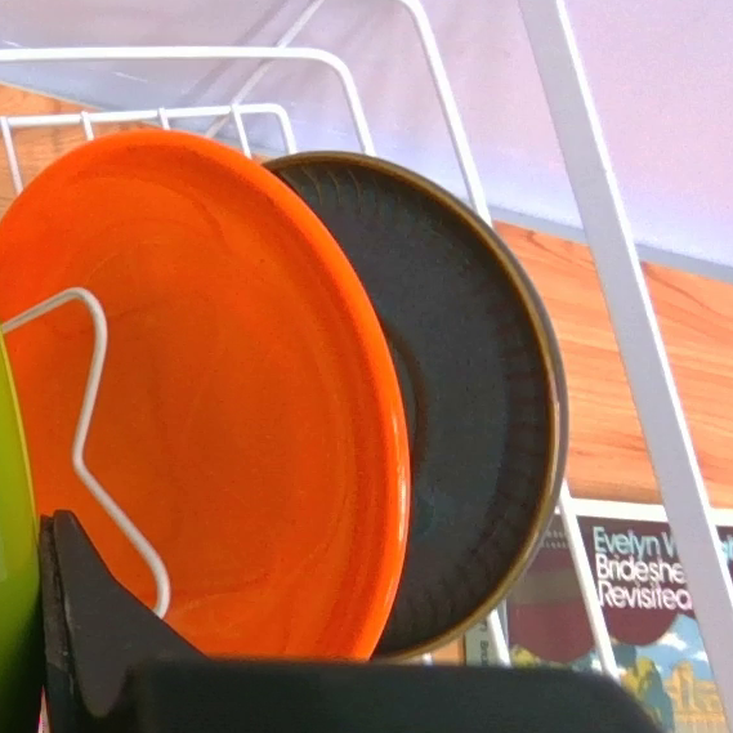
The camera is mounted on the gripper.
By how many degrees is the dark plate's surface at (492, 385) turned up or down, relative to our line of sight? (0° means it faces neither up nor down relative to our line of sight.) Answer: Up by 6 degrees.
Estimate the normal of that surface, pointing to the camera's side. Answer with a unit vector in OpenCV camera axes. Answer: [-0.15, -0.12, -0.98]
